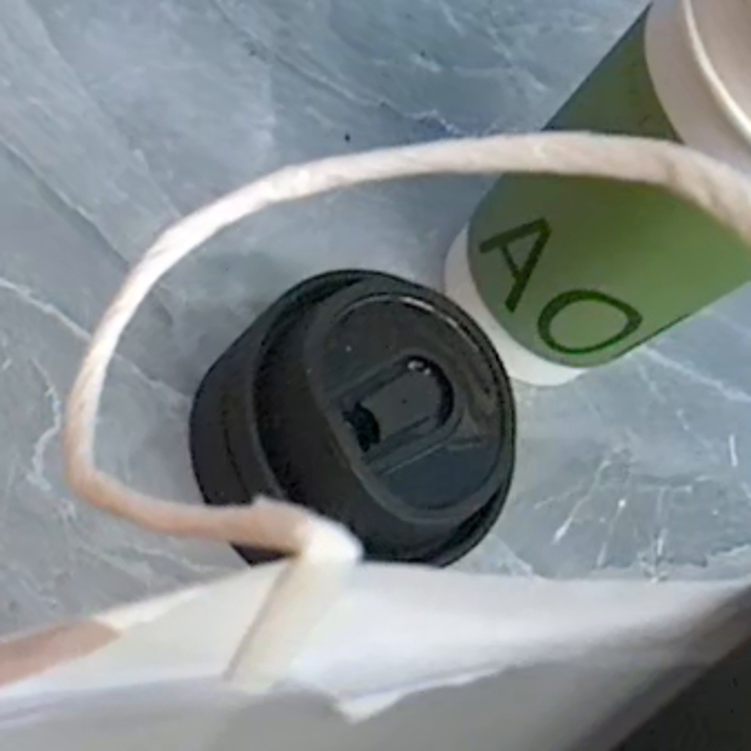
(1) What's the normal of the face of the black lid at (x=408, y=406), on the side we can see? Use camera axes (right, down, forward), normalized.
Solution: [0.59, -0.42, -0.69]
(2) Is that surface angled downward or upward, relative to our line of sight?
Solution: up
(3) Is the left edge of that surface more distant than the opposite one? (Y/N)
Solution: N
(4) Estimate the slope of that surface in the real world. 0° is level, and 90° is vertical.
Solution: 4°
